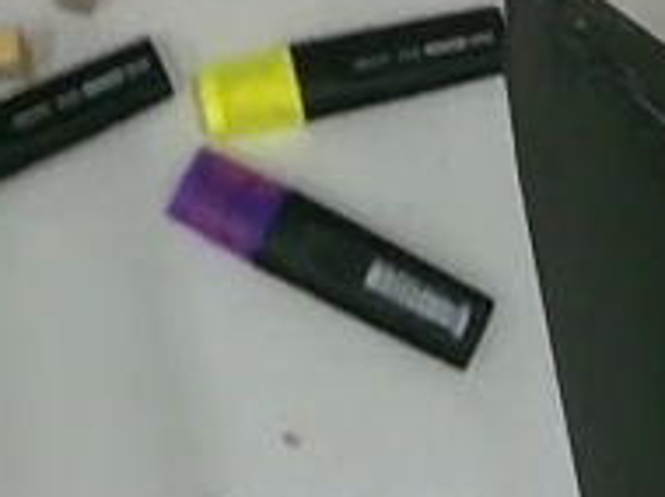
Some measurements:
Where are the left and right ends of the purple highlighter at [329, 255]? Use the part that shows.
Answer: [184, 177] and [480, 337]
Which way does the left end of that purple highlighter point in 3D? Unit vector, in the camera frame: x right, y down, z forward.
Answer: x=-0.89, y=-0.46, z=0.09
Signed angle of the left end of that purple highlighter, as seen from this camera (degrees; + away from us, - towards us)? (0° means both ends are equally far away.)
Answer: 5
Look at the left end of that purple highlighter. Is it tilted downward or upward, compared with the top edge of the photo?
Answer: Upward.
